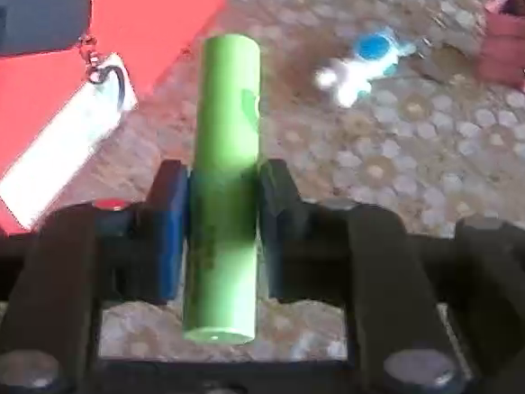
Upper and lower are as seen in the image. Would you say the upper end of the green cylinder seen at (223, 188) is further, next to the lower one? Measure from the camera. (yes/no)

Yes

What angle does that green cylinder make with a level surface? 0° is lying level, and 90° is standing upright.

5°

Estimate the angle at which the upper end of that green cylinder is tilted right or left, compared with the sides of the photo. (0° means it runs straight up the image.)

4° right

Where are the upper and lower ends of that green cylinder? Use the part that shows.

(235, 34) and (211, 342)

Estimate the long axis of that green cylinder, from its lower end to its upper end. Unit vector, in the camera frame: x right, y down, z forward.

[0.04, -0.91, 0.41]

